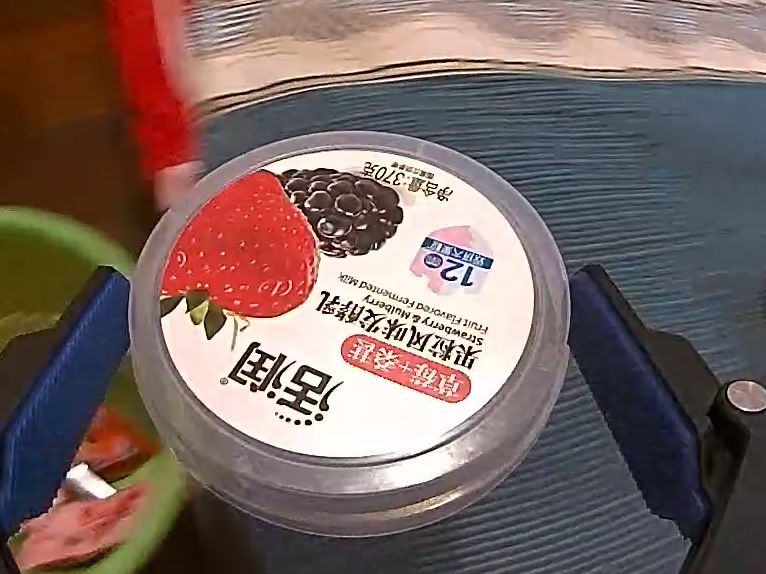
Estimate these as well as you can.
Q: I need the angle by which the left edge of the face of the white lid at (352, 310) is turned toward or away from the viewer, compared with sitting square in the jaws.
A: away from the viewer by 2 degrees
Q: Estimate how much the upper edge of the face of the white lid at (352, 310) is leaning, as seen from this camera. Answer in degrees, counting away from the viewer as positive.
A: 29
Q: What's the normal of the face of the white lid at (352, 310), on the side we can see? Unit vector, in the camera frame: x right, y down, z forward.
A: [0.02, -0.52, -0.85]
